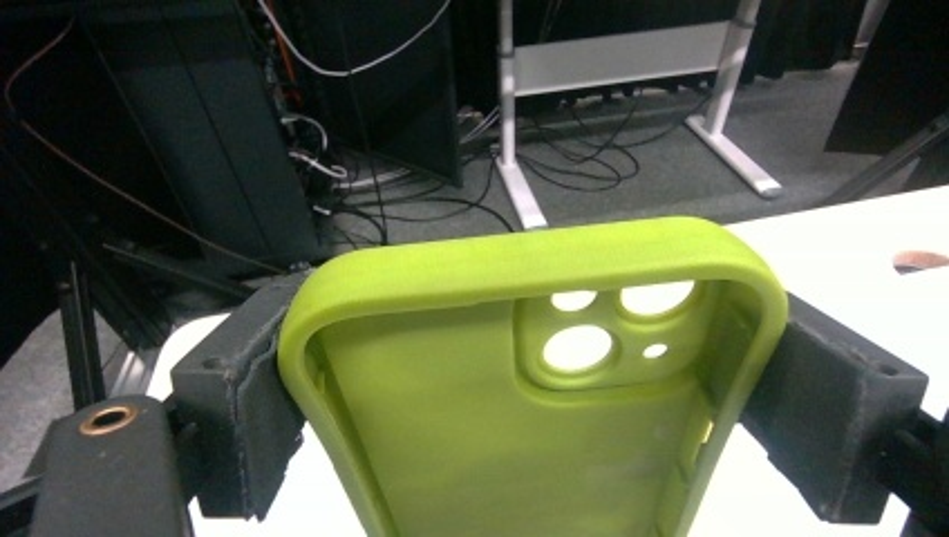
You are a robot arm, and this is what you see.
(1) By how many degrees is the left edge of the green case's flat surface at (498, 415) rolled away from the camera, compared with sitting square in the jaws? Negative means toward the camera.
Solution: -5
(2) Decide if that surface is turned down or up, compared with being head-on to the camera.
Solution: down
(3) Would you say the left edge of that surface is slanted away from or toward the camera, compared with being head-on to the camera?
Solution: toward
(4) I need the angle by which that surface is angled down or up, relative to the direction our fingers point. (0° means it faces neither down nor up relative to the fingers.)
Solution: 16° down
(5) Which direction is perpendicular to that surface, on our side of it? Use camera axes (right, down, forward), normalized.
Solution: x=0.08, y=0.55, z=-0.83
